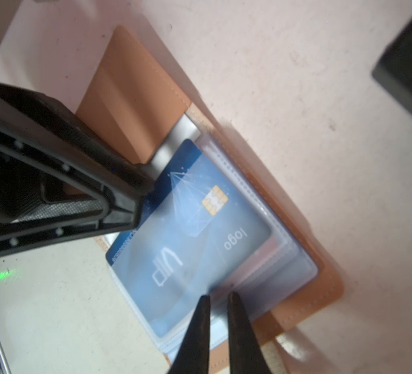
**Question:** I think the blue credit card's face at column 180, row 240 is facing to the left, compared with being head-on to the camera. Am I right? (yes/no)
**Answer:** yes

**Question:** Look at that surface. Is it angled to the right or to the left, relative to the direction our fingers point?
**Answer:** left

